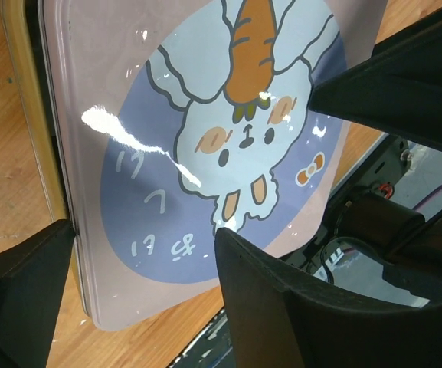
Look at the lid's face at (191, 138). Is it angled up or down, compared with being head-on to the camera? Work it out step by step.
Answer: Normal (right, down, forward): (0.62, 0.45, -0.64)
Result: down
